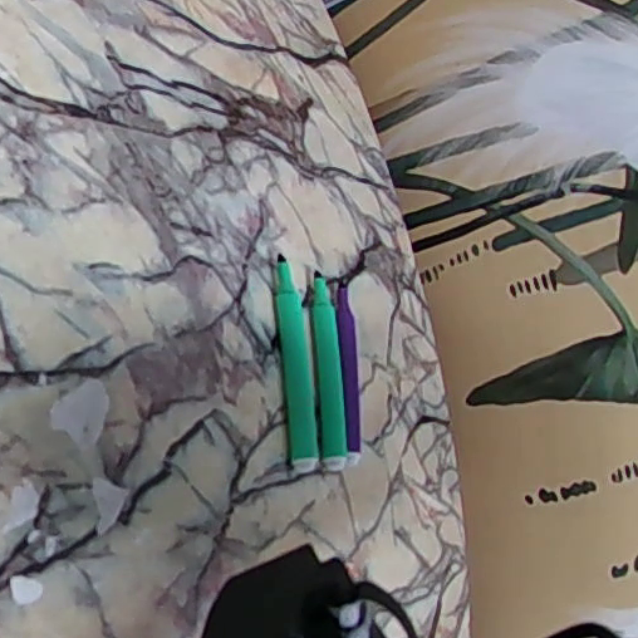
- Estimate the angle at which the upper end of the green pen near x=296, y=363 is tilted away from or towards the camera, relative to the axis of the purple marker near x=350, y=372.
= 9° towards
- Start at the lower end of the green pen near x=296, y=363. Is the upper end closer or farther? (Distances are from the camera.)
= farther
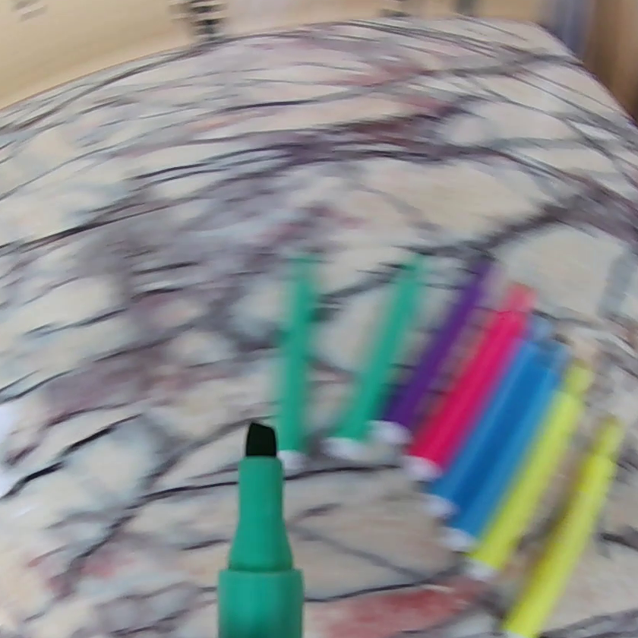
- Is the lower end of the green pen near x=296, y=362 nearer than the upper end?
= yep
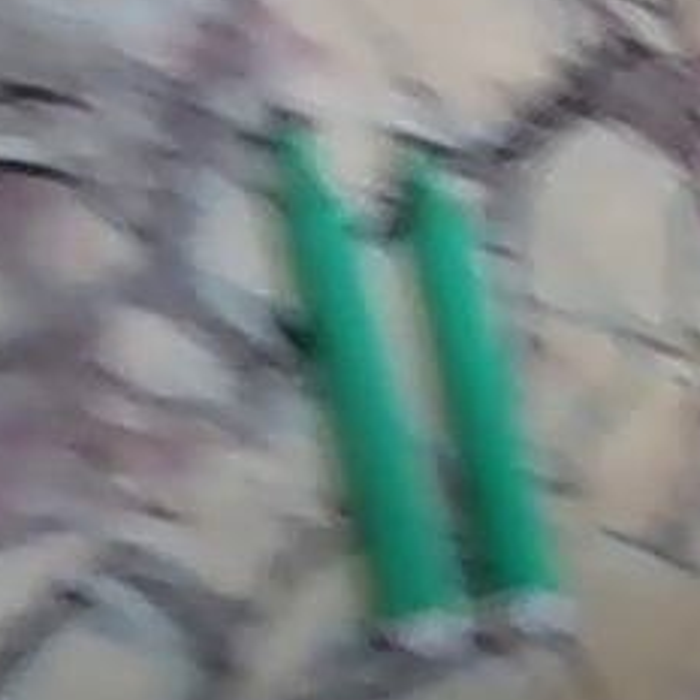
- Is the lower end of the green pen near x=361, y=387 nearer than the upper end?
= yep
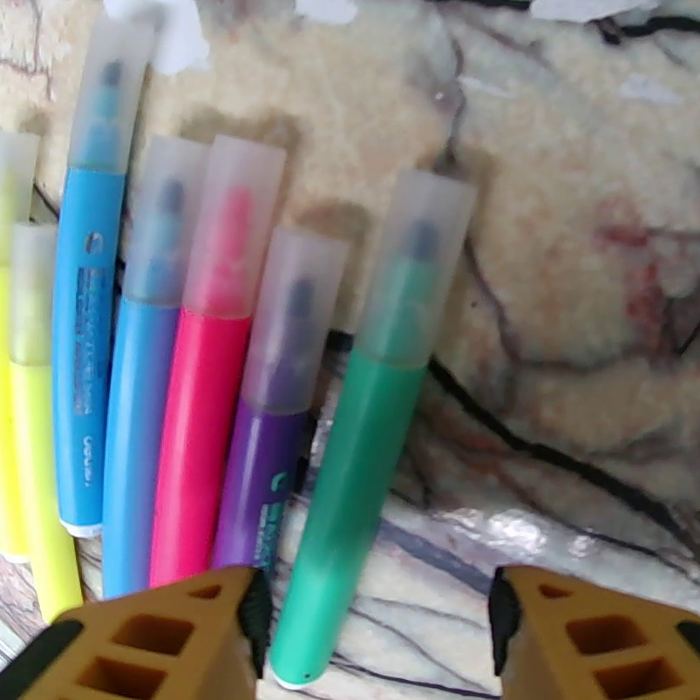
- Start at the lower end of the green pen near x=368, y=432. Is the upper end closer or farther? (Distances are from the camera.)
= closer
